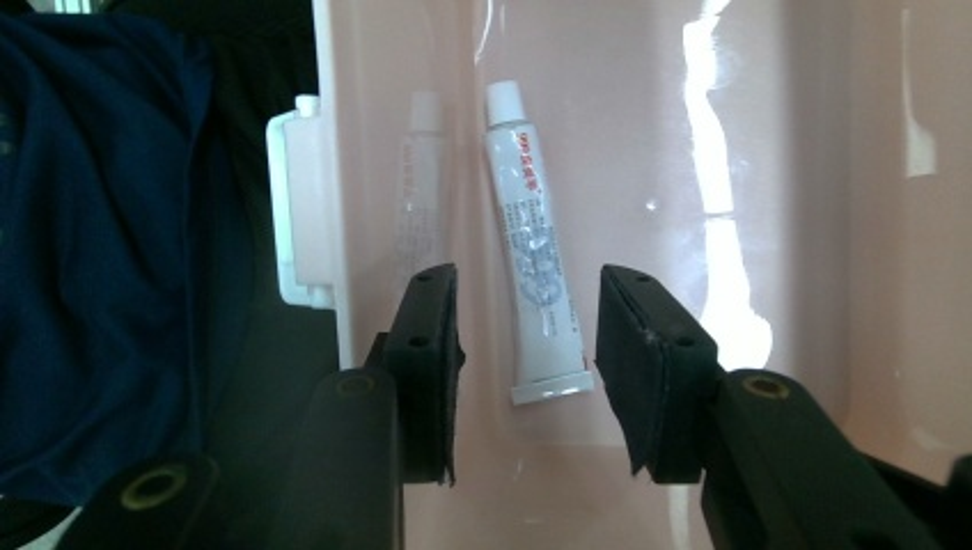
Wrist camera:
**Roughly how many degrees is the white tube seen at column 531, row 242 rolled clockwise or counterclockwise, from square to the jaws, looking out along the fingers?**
CCW by 10°

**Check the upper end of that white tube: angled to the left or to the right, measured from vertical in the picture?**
Left

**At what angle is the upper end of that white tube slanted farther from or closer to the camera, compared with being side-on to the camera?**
Closer by 5°

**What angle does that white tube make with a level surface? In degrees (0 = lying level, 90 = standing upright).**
3°

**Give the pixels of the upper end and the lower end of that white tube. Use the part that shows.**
column 505, row 81 and column 556, row 399

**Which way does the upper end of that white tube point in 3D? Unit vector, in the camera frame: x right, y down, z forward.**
[-0.17, -0.98, -0.12]

